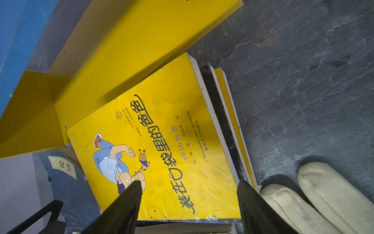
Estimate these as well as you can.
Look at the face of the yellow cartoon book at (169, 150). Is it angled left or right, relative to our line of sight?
Left.
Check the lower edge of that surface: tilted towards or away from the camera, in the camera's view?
Away.
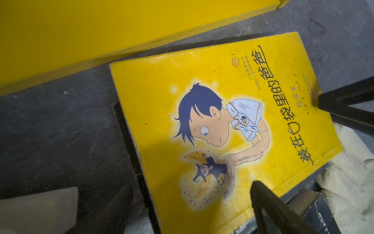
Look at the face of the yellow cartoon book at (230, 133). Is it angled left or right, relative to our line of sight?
Right.
